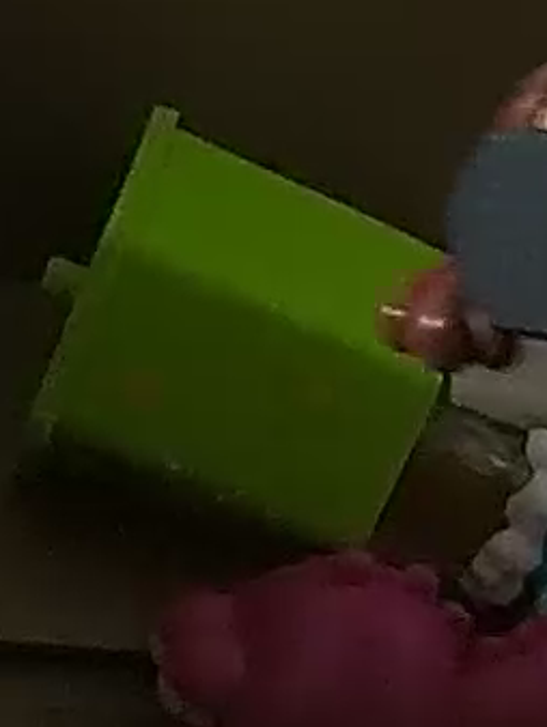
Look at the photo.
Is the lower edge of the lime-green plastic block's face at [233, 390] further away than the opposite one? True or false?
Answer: true
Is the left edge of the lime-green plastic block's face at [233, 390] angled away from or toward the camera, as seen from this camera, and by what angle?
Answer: 1° away from the camera
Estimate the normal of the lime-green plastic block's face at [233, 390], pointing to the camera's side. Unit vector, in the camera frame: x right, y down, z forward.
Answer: (0.01, 0.30, -0.95)
